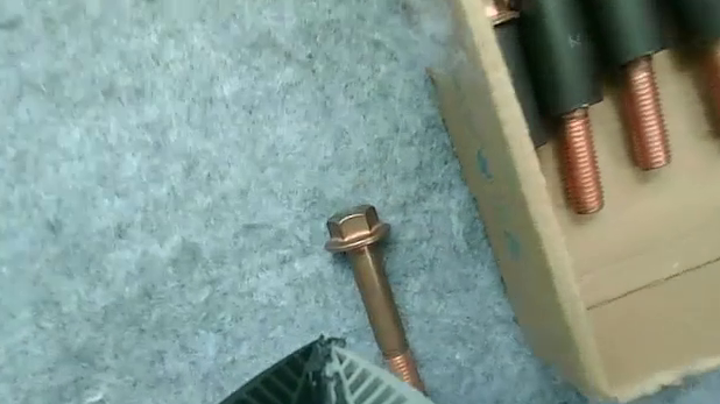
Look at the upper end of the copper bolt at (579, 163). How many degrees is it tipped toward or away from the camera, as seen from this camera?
Toward by 9°.

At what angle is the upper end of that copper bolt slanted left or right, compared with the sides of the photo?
Left by 8°.

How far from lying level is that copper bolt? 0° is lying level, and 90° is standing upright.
6°.

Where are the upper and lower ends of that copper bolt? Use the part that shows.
(572, 110) and (587, 214)

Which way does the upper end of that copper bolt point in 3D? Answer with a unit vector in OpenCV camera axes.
x=-0.25, y=-0.96, z=-0.13

